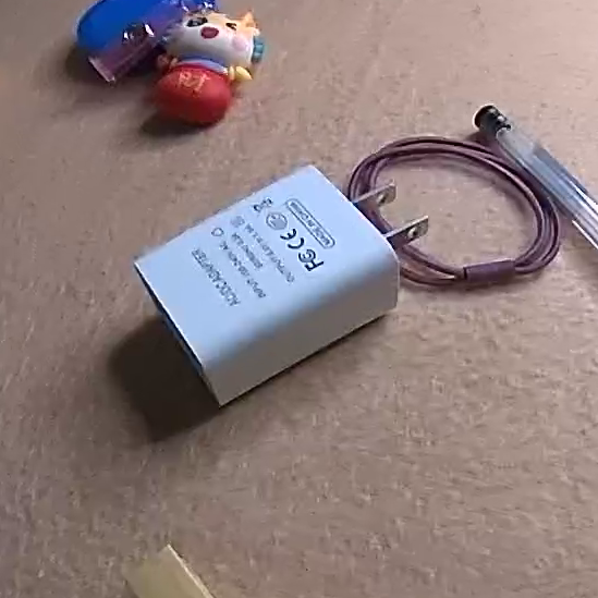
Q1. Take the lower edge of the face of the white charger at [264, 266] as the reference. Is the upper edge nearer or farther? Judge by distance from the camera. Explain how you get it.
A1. Normal (right, down, forward): (-0.10, -0.54, -0.83)
Result: farther

